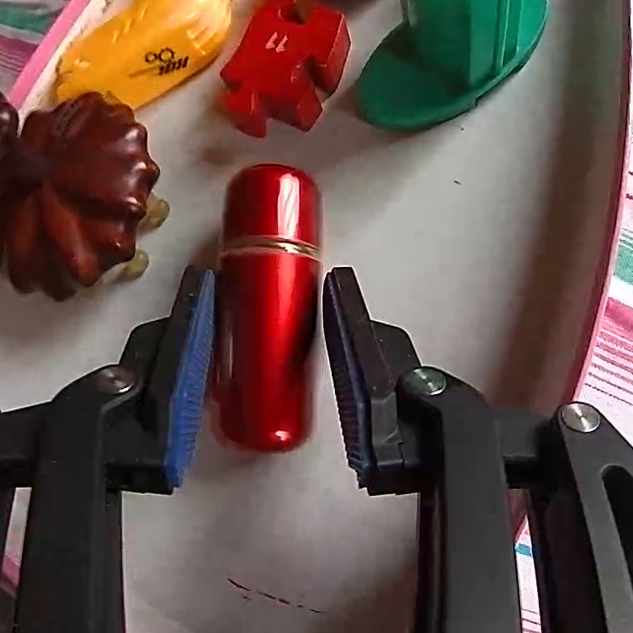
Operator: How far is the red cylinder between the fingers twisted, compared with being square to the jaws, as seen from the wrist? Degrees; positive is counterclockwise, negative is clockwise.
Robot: -4
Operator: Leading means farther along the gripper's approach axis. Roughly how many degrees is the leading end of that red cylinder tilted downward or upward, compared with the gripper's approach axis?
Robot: 54° upward
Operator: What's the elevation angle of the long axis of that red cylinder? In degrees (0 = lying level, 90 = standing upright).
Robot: 7°
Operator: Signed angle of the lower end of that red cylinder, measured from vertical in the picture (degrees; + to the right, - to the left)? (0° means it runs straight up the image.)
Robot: -4
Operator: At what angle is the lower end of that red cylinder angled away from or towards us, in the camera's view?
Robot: 3° towards us
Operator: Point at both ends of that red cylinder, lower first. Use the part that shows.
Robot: (259,450) and (278,164)
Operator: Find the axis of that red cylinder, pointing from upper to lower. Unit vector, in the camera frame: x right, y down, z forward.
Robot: x=-0.05, y=1.00, z=-0.03
